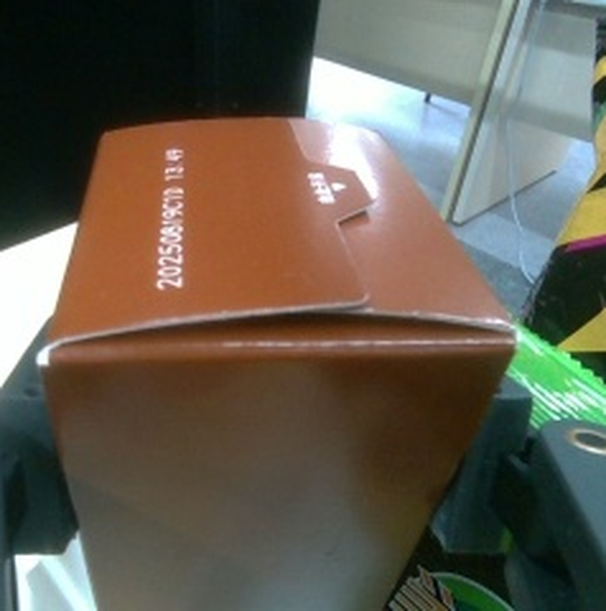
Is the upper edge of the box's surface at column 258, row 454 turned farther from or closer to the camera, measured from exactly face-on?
Closer.
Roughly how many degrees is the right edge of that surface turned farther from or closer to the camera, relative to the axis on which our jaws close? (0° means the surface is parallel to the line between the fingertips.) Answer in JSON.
{"direction": "farther", "degrees": 1}
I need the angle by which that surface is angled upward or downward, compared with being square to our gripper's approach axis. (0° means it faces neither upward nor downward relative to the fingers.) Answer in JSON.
{"direction": "down", "degrees": 20}
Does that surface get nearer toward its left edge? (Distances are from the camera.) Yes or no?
Yes.
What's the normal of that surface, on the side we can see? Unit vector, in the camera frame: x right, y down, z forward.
x=0.19, y=0.60, z=-0.78
